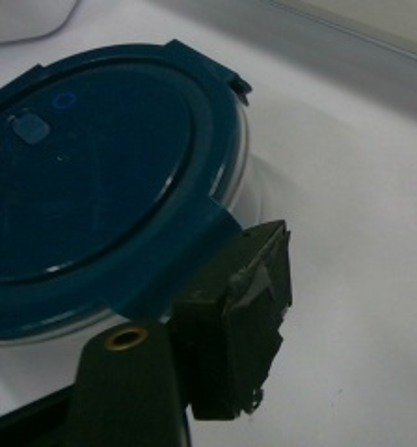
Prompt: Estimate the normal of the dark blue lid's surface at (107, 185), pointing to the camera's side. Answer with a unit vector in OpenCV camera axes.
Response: (-0.47, -0.46, -0.75)

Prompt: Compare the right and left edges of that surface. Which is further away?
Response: the left edge

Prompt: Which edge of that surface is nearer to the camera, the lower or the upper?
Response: the lower edge

